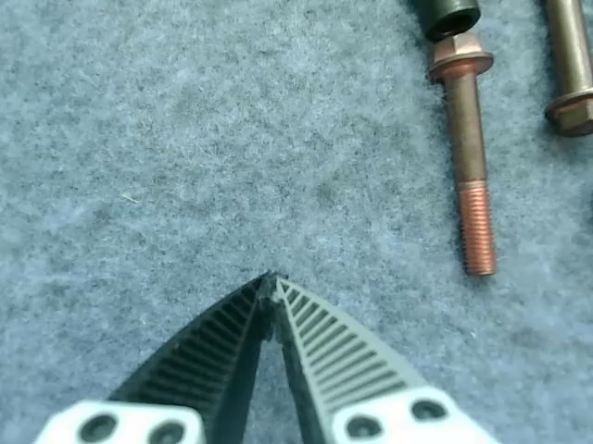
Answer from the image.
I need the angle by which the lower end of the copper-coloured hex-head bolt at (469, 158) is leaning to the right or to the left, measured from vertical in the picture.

6° right

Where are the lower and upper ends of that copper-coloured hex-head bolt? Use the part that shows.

(482, 274) and (455, 35)

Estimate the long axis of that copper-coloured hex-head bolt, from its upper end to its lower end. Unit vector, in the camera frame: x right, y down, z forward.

x=0.10, y=0.99, z=-0.02

